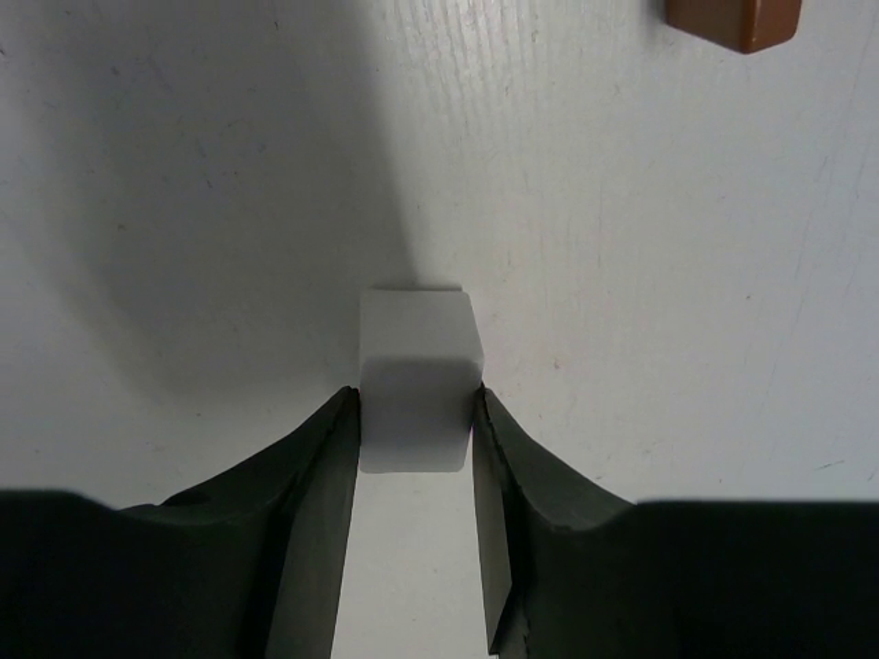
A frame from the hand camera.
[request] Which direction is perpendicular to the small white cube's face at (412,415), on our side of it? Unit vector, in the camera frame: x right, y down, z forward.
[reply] [0.11, 0.57, -0.81]
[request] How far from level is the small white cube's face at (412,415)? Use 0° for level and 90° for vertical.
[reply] 6 degrees
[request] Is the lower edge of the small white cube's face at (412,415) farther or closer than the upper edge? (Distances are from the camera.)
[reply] farther
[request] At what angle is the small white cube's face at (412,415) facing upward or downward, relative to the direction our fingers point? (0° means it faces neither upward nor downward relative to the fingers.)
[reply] up by 15 degrees
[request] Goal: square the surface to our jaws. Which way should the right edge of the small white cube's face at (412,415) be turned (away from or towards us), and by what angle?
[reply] turn it towards us by 7 degrees
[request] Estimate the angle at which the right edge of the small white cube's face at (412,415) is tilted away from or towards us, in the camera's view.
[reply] away by 6 degrees
